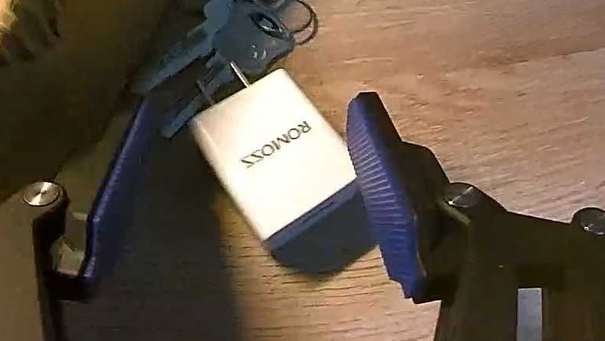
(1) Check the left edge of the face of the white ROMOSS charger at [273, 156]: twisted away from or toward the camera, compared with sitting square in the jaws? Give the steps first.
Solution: Normal (right, down, forward): x=-0.08, y=-0.38, z=-0.92
Line between the fingertips: x=0.99, y=-0.02, z=0.11
Result: Away from the camera
